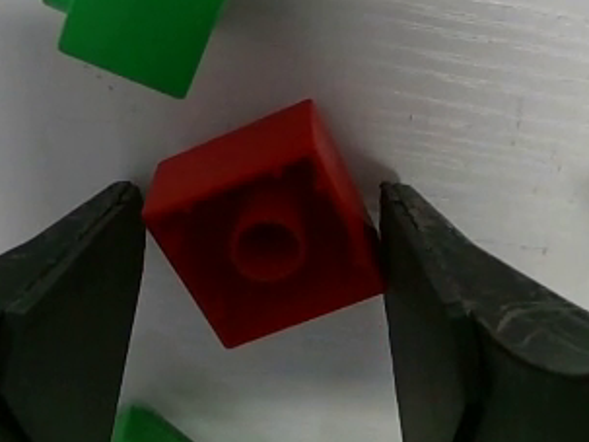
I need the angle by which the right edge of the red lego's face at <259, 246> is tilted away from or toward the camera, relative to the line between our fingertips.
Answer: 4° away from the camera
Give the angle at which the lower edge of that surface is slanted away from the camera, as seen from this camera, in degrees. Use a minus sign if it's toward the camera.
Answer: 35
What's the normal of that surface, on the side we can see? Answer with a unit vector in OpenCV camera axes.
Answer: (0.07, 0.54, -0.84)
